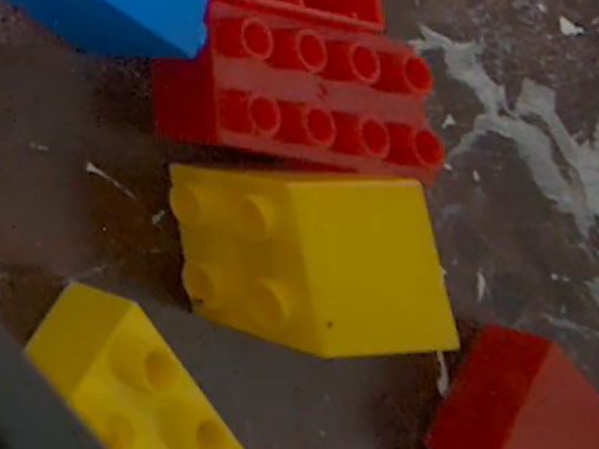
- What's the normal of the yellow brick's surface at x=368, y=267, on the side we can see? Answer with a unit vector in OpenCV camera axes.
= (0.77, 0.05, -0.64)
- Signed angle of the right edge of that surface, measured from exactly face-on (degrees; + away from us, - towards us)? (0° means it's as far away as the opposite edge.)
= 52
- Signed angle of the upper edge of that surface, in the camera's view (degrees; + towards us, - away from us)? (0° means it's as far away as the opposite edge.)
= 6
